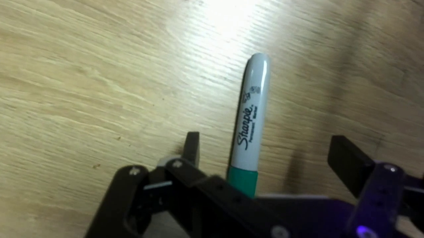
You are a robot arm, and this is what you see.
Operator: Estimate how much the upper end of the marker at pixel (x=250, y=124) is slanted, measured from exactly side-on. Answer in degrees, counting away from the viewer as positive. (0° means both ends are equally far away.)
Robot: 4
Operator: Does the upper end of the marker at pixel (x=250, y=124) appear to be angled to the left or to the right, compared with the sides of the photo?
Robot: right
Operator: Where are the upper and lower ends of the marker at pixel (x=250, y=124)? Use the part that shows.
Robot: (x=260, y=53) and (x=239, y=195)
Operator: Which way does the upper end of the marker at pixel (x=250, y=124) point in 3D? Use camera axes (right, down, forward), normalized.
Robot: (0.16, -0.99, 0.06)
